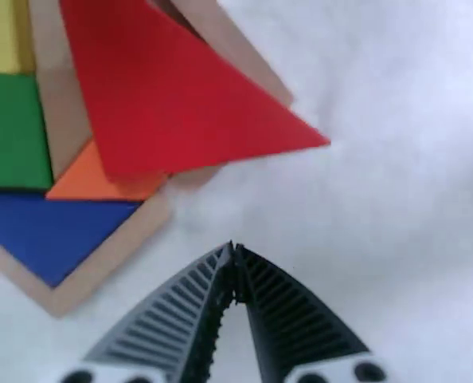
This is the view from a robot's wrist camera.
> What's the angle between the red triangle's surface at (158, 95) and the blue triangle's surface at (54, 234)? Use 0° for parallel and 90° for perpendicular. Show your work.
Normal (right, down, forward): x=-0.05, y=0.35, z=-0.93
Other normal: x=-0.07, y=0.31, z=-0.95
Result: 3°
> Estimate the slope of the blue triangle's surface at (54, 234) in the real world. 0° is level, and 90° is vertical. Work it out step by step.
Normal (right, down, forward): x=-0.07, y=0.31, z=-0.95
Up: x=-0.08, y=0.29, z=-0.95
Result: 1°
